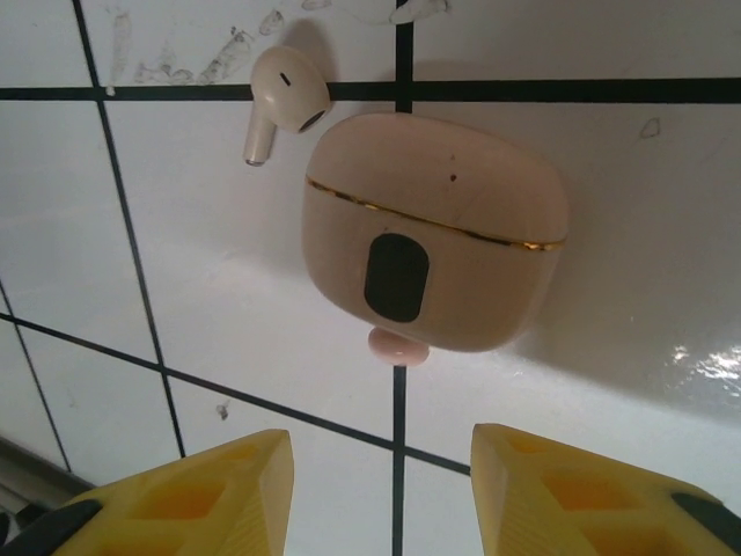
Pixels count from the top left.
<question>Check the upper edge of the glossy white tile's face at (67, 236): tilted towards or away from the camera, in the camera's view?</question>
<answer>towards the camera</answer>
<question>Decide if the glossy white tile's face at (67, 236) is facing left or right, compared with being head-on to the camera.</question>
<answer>left</answer>
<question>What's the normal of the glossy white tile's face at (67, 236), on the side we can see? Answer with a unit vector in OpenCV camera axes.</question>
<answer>(-0.43, 0.36, -0.83)</answer>
